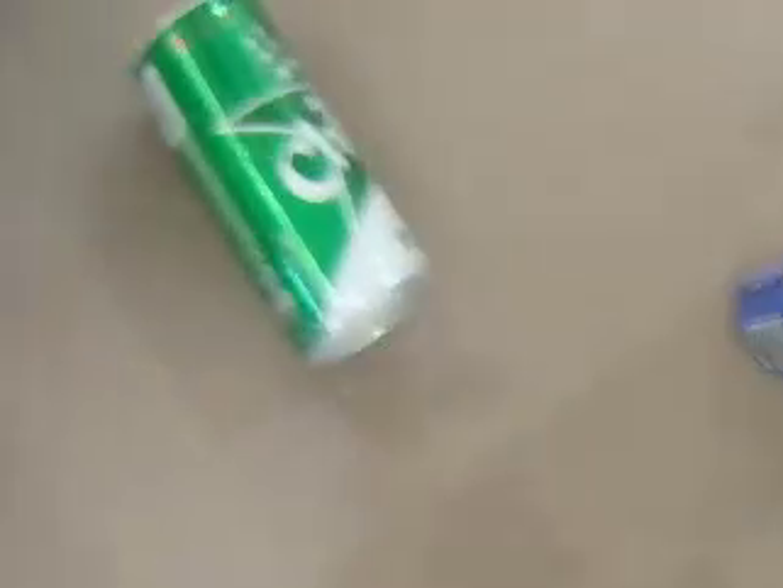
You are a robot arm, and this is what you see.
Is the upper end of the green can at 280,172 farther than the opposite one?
yep
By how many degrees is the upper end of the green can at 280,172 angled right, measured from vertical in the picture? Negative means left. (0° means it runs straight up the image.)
-32
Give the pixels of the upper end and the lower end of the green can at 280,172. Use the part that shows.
184,9 and 385,335
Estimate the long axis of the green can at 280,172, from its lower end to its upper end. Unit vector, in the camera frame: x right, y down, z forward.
x=-0.56, y=-0.81, z=0.16
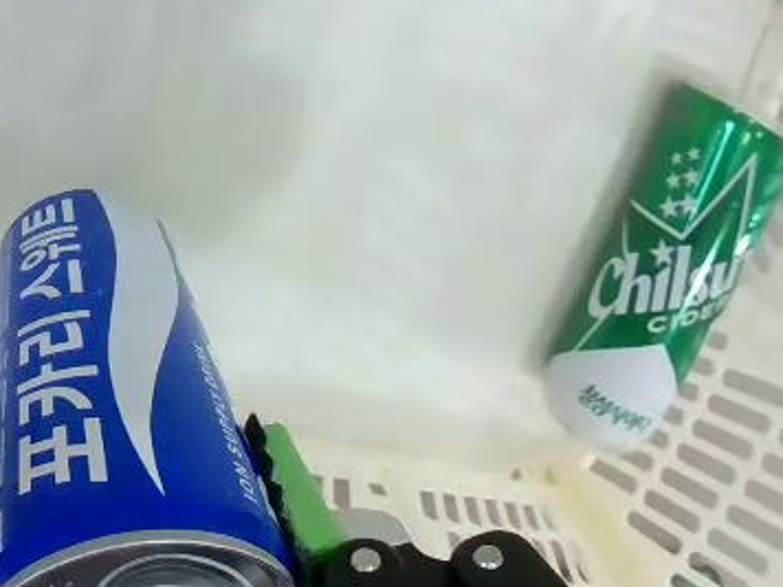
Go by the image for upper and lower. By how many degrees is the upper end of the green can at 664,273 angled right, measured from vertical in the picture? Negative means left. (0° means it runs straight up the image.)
25
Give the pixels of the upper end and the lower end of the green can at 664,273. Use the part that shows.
732,105 and 580,434
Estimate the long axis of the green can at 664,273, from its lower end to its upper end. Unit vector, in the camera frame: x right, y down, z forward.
x=0.39, y=-0.87, z=-0.29
